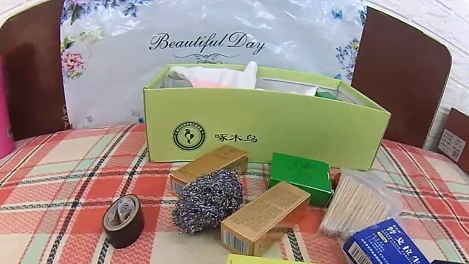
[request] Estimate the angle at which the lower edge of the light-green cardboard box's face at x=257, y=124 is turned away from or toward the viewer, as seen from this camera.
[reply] Away from the viewer by 23 degrees
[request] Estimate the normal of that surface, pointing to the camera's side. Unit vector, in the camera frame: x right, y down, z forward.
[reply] [0.07, 0.41, -0.91]
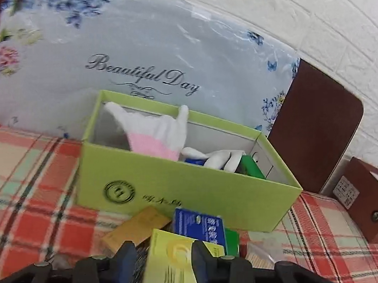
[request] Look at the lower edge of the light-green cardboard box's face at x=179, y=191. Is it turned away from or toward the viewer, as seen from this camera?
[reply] Away from the viewer
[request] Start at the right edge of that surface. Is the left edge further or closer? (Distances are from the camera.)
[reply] Closer
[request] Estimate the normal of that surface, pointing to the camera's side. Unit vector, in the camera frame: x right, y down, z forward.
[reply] [0.15, 0.51, -0.84]
